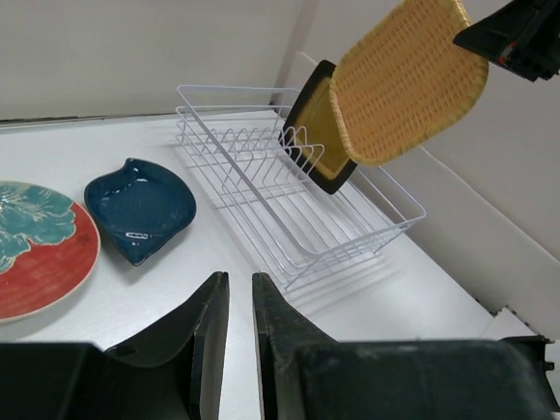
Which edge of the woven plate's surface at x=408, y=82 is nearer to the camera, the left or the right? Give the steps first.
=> Normal (right, down, forward): x=-0.76, y=-0.07, z=-0.64
Result: Right
